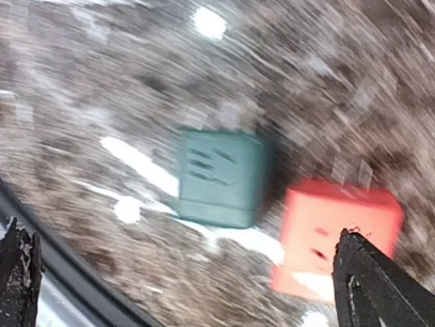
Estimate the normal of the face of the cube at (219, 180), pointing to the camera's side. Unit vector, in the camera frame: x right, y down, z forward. [-0.35, 0.10, -0.93]
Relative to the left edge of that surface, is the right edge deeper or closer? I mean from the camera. closer
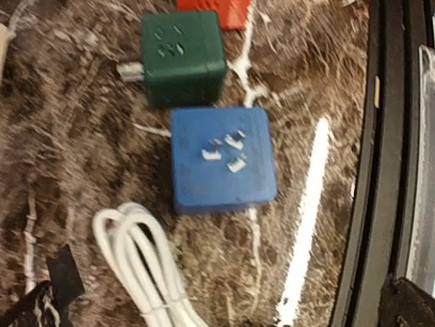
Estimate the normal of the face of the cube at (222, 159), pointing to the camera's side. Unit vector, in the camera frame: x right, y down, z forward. [0.13, -0.22, -0.97]
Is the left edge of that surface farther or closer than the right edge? closer
